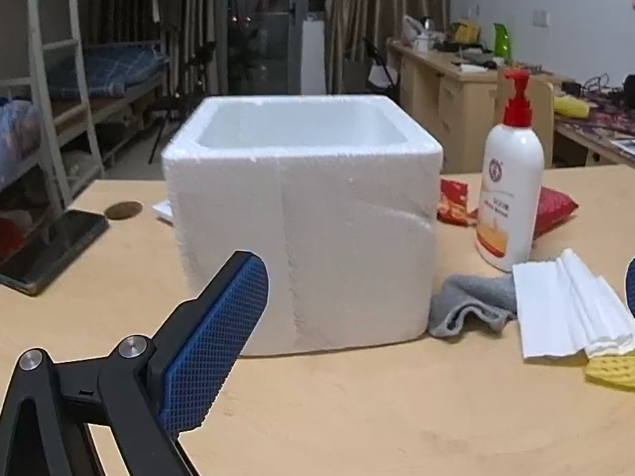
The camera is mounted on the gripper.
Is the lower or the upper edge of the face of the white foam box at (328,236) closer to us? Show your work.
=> Normal (right, down, forward): [0.09, 0.51, -0.86]
Result: The upper edge.
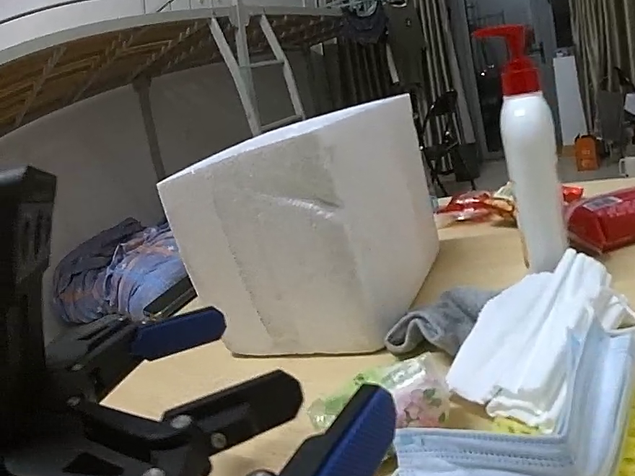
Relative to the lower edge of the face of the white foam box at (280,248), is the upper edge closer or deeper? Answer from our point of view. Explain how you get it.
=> Normal (right, down, forward): [-0.46, 0.42, -0.78]
Result: Closer.
